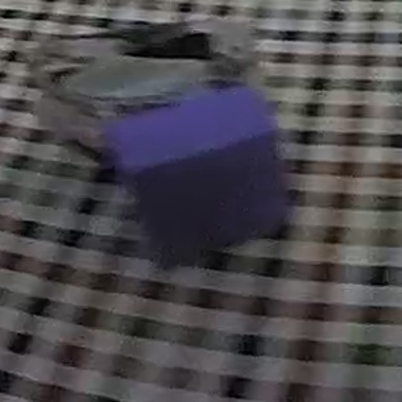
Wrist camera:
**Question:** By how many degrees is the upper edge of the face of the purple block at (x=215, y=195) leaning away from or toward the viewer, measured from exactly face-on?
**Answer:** 35 degrees toward

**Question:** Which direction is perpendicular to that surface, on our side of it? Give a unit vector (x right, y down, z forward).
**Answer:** [0.24, 0.56, -0.80]

